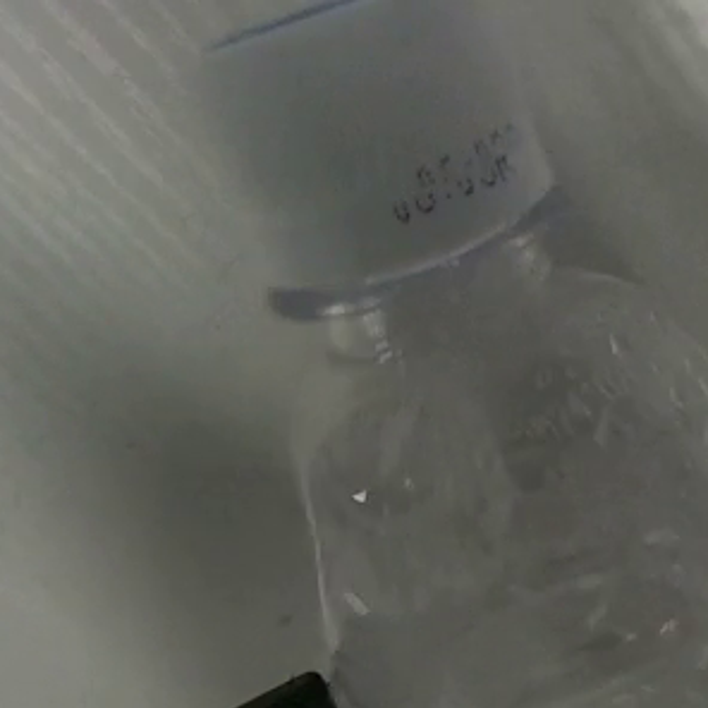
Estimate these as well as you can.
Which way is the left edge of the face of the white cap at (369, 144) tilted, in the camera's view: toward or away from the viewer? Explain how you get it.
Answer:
Normal (right, down, forward): [-0.15, 0.38, -0.91]
Result: away
